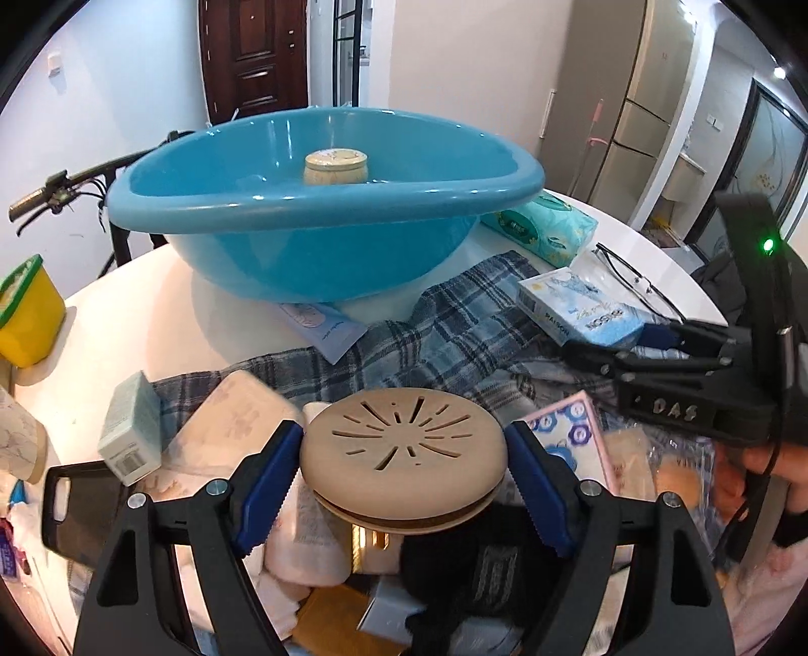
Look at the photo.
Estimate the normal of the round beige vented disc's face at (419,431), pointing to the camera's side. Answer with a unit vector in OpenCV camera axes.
(-0.01, -0.93, -0.36)
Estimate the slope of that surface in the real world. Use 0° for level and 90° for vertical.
28 degrees.
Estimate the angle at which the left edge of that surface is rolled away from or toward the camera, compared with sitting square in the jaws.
Away from the camera by 1 degree.
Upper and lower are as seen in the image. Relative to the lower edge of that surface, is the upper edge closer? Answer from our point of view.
Nope.
